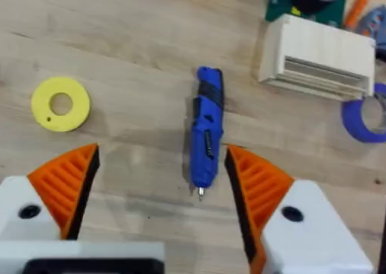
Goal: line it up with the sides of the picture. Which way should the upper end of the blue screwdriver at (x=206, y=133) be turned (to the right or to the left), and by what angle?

turn it 6° to the left

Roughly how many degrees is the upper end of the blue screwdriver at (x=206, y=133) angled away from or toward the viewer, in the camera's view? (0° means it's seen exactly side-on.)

7° away from the viewer

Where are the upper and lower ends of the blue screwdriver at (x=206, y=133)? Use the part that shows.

(x=213, y=66) and (x=199, y=200)

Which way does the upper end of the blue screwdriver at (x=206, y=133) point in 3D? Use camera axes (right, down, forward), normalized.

x=0.10, y=-0.99, z=0.10

